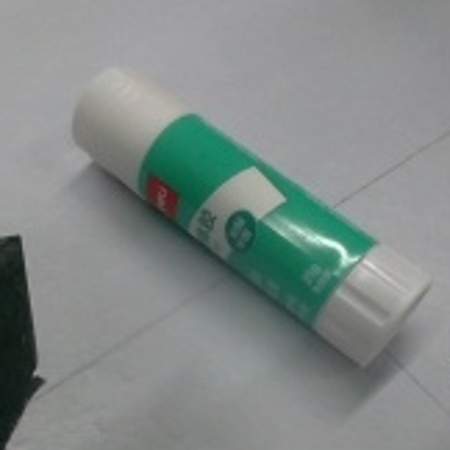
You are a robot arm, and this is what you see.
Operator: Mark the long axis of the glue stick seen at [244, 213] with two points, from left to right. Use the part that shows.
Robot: [85, 90] and [397, 331]
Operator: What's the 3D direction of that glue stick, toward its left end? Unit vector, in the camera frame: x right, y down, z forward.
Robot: [-0.73, -0.57, 0.37]
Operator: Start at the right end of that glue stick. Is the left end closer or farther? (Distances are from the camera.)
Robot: Farther.
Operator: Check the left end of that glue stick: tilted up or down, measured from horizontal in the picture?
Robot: Up.
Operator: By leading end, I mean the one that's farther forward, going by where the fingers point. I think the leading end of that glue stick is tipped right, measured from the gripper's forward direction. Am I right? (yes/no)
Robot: No.
